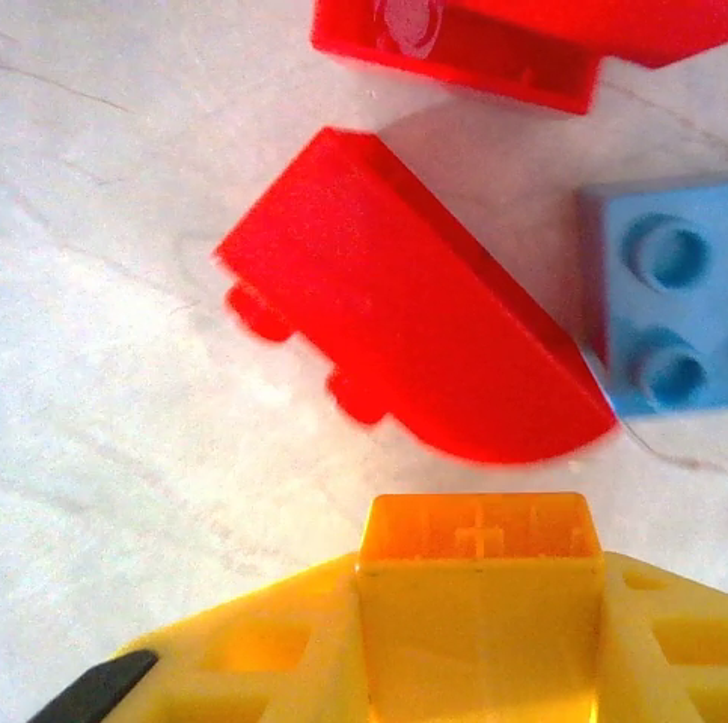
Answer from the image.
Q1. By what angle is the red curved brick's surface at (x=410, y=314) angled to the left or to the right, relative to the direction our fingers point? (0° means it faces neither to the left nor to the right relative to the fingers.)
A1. To the right by 1°.

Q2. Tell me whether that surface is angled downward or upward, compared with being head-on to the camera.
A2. Downward.

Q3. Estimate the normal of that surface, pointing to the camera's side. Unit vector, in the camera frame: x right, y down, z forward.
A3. (-0.15, 0.34, -0.93)

